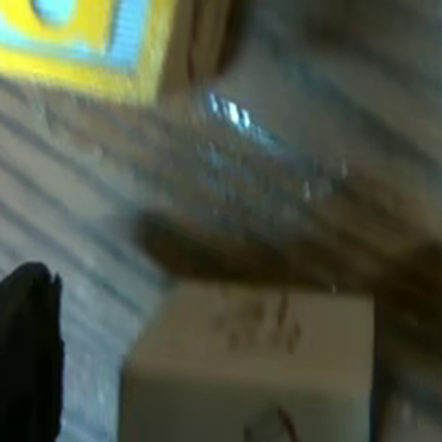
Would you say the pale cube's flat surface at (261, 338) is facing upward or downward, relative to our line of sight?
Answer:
up
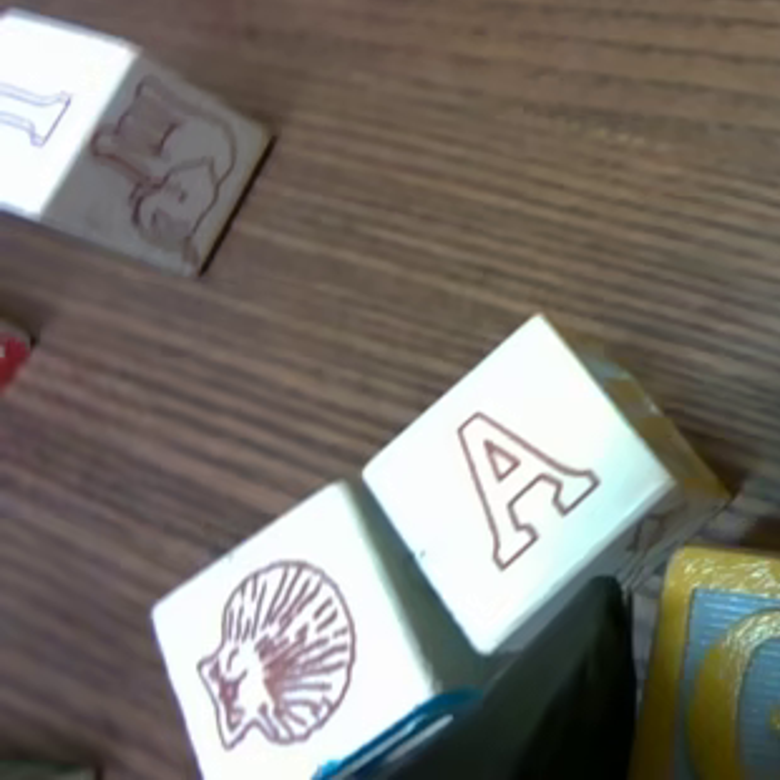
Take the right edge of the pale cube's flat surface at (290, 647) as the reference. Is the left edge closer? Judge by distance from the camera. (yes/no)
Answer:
no
